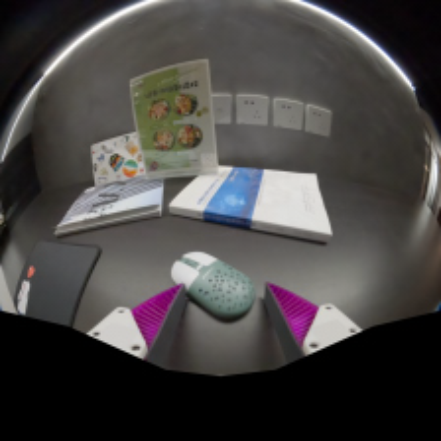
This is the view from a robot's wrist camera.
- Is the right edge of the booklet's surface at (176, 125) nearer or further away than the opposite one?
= Nearer.
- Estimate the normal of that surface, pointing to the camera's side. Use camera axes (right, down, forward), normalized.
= [-0.09, 0.59, -0.80]
